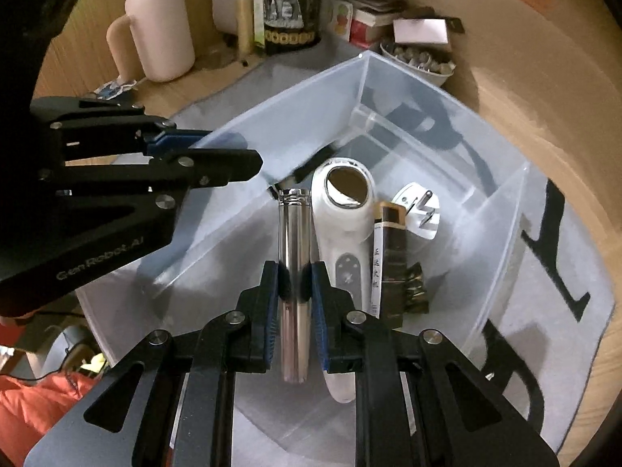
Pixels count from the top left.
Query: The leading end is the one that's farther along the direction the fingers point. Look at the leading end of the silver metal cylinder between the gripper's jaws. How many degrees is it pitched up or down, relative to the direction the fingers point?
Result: up by 68°
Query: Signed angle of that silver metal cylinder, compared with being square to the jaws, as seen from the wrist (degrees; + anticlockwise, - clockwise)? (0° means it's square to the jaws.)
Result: 1
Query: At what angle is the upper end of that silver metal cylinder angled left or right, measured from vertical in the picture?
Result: left by 1°
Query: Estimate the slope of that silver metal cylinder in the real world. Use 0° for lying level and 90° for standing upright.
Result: 23°
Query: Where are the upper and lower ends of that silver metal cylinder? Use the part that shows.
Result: 294,188 and 296,382
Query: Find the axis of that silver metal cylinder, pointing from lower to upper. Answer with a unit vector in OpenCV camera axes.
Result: [-0.02, -1.00, 0.02]
